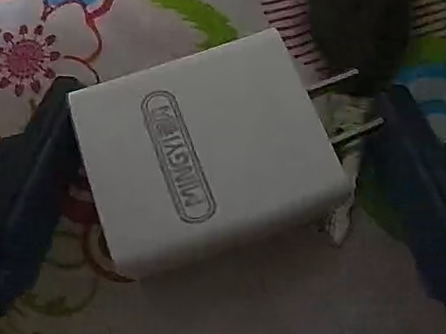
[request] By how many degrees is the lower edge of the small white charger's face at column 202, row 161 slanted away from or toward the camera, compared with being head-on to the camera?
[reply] Toward by 13°.
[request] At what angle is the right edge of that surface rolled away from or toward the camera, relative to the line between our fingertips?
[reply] Toward by 1°.
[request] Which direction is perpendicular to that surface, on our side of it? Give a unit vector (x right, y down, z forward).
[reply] x=0.00, y=-0.22, z=-0.98
